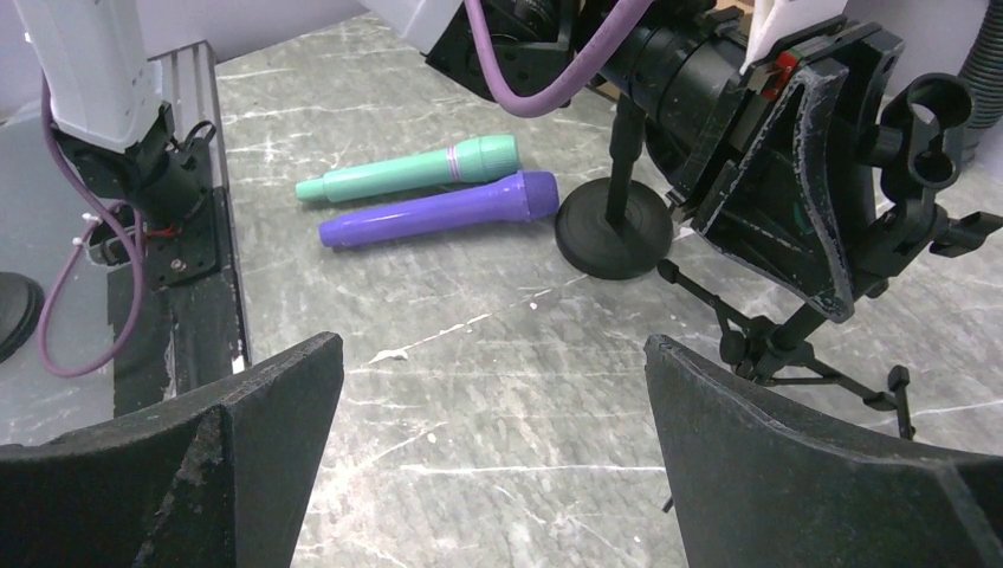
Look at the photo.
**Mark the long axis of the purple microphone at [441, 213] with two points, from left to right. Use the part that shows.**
[319, 235] and [557, 192]

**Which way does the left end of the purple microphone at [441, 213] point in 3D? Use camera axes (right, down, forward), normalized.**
(-0.98, 0.15, 0.14)

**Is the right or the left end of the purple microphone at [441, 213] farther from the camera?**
Left

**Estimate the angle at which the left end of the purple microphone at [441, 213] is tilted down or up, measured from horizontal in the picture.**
10 degrees down

